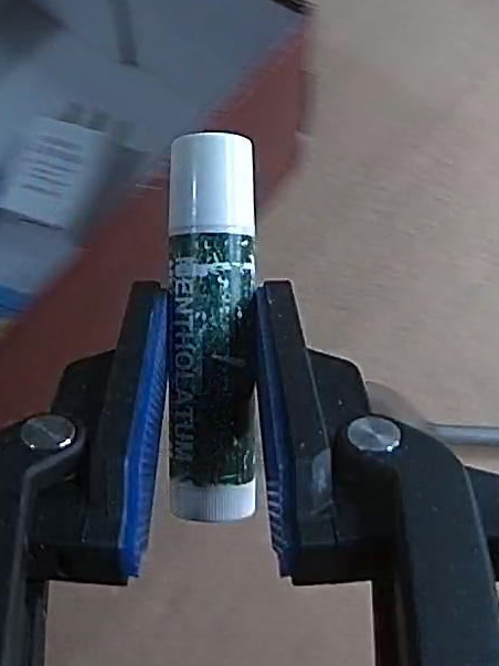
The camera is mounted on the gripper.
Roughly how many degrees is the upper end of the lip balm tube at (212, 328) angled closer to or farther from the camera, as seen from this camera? 0 deg
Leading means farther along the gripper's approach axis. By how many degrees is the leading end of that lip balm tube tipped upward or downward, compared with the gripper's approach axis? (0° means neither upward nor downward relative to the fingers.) 58 deg up
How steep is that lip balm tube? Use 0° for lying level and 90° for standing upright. 16 deg
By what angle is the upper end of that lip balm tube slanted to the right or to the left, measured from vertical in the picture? 1 deg left
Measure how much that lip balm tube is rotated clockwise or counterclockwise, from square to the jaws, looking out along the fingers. 1 deg CCW
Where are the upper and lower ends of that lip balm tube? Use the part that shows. (210, 132) and (214, 521)
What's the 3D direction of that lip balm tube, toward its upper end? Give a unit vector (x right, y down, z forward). [-0.02, -1.00, 0.00]
